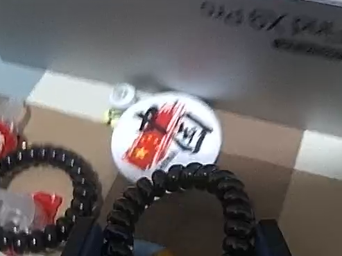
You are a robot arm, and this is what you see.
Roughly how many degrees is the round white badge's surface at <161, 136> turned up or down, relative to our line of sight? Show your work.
Normal (right, down, forward): x=-0.13, y=-0.53, z=-0.84
Result: 31 degrees up

